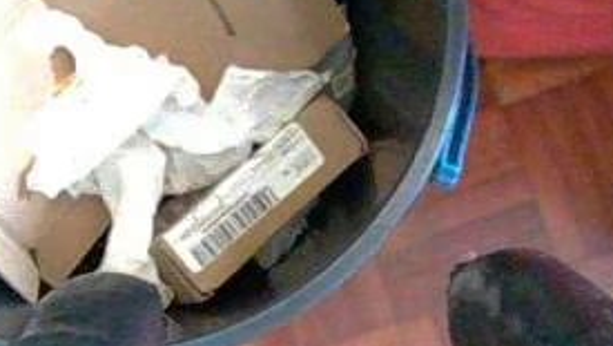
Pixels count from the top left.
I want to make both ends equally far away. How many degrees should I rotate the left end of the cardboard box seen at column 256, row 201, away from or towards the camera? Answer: Turn it away from the camera by 5°.
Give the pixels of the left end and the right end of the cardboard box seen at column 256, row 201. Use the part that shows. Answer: column 165, row 285 and column 347, row 118
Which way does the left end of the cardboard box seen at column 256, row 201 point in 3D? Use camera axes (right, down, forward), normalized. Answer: [-0.73, 0.67, -0.16]
